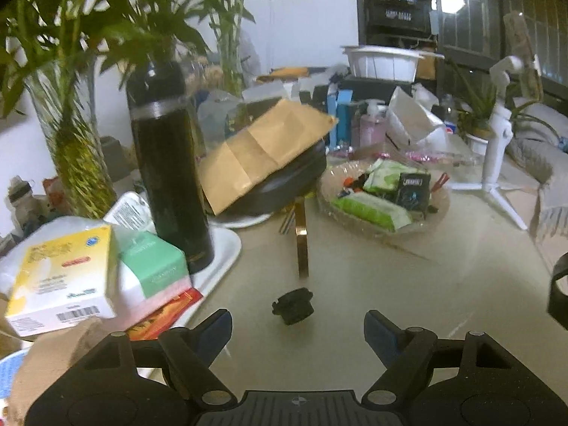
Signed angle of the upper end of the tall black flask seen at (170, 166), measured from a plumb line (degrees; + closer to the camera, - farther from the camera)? -2
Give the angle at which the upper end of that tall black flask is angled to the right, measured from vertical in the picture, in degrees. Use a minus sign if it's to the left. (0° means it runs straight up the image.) -11
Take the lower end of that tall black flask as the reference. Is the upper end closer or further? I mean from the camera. closer
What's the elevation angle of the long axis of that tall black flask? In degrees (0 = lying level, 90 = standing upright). 88 degrees
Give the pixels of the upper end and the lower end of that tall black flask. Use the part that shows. (156, 60) and (196, 272)
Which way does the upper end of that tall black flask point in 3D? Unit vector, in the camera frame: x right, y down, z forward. [-0.05, -0.89, -0.45]
